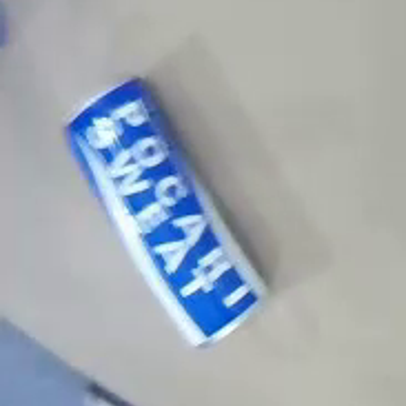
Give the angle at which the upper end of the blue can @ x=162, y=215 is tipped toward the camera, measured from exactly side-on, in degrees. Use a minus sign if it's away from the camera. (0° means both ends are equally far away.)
-2
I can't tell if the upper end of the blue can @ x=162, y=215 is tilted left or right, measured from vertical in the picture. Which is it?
left
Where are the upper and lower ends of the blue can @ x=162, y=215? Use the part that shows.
x=101, y=94 and x=232, y=330
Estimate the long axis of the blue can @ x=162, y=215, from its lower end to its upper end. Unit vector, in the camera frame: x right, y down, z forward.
[-0.51, -0.86, 0.03]
